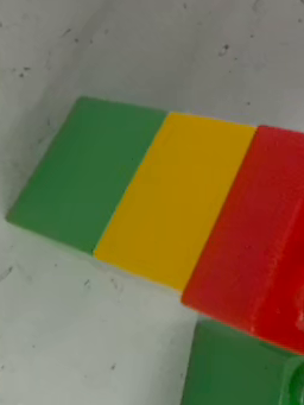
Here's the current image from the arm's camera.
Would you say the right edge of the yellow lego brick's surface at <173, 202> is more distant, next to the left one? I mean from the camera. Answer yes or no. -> no
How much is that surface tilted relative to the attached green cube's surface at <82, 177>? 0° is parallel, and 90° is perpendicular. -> 0 degrees
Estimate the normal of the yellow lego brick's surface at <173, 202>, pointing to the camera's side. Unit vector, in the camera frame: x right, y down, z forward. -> x=-0.76, y=-0.38, z=-0.52
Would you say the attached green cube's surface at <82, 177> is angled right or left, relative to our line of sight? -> left
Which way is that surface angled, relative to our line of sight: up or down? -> up
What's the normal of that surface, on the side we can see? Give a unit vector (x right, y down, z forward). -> x=-0.76, y=-0.38, z=-0.53
